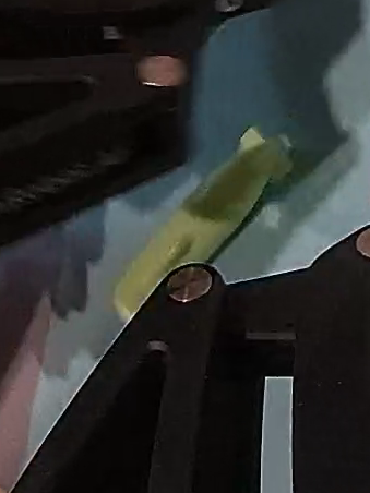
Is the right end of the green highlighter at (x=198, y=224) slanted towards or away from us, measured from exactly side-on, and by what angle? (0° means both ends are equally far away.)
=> Towards by 25°
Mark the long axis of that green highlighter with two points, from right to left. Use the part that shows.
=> (x=288, y=140) and (x=112, y=307)
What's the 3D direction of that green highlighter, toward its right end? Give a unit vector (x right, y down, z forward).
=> [0.67, -0.60, -0.44]
